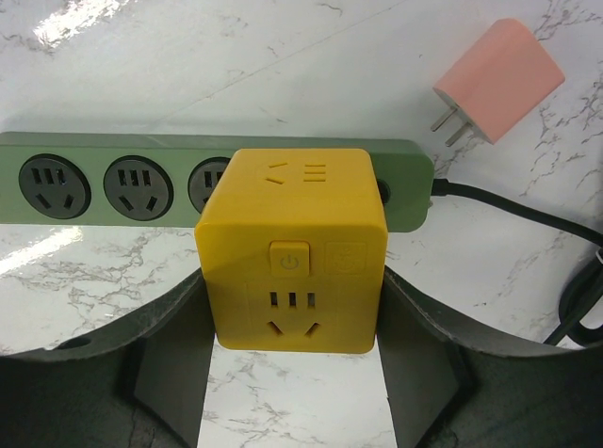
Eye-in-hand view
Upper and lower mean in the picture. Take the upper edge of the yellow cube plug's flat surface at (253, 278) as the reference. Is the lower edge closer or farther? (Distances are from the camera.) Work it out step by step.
Normal (right, down, forward): x=-0.05, y=0.53, z=-0.85
Result: Farther
